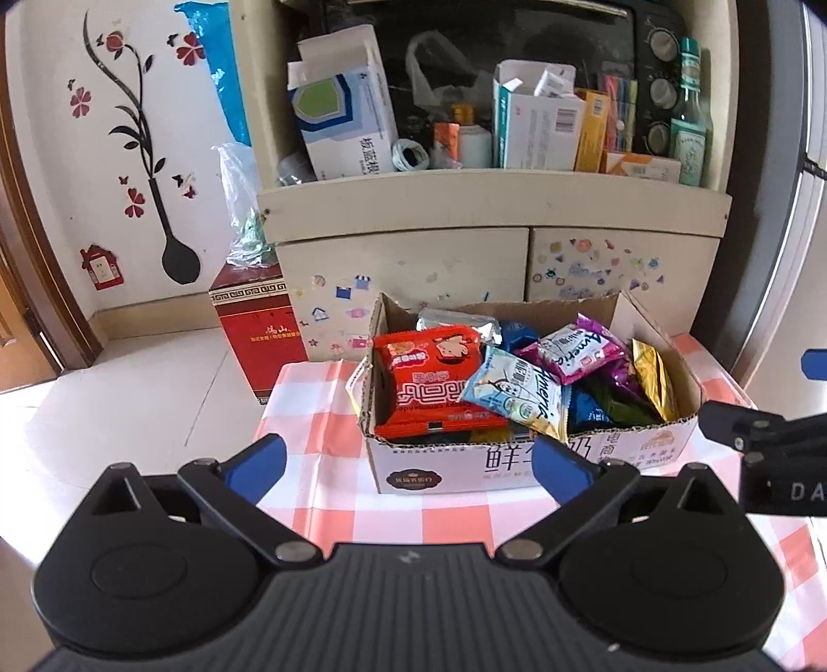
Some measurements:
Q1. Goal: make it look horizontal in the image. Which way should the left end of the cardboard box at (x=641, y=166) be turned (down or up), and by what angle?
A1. turn it 8° down

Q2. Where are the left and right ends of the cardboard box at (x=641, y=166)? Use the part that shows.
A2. (x=601, y=161) and (x=680, y=173)

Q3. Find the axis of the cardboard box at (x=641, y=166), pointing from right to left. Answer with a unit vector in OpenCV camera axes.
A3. x=-0.99, y=0.09, z=-0.04

